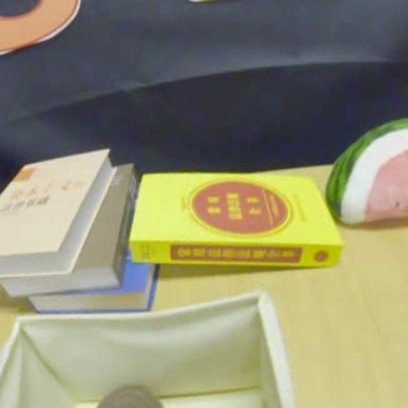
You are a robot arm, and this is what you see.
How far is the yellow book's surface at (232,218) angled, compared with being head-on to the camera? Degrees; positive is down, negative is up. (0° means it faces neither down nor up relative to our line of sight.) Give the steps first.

Normal (right, down, forward): x=0.02, y=-0.80, z=-0.60
Result: -51

